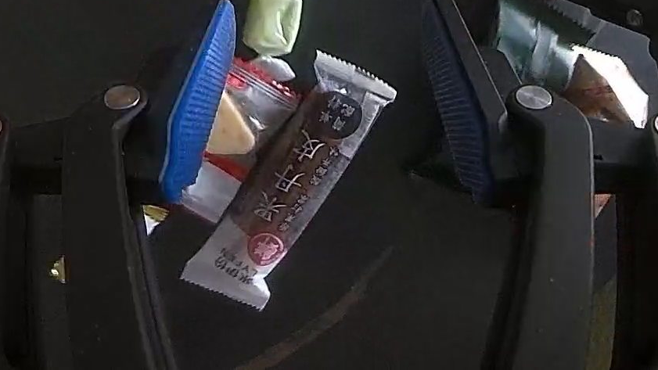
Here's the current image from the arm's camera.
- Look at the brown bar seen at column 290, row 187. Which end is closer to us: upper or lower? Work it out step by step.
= Ends: upper column 362, row 68; lower column 213, row 299
Axis, lower to upper (right, down, forward): x=0.50, y=-0.86, z=-0.14
Result: upper
